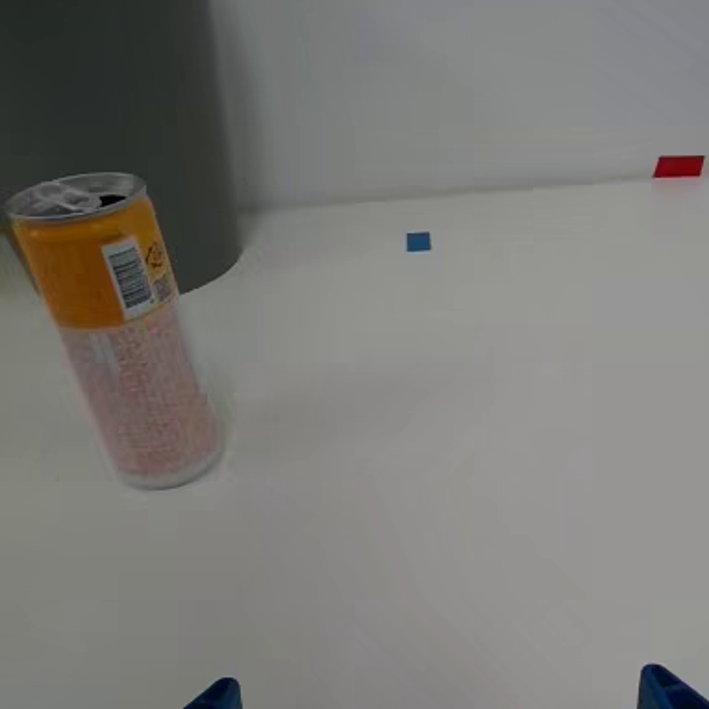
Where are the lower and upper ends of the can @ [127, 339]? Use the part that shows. [183, 483] and [65, 177]
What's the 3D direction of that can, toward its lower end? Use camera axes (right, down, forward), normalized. [0.13, 0.85, 0.51]
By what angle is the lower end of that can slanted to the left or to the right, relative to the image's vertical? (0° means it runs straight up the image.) 21° to the right
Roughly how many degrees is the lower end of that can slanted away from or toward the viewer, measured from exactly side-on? 27° away from the viewer
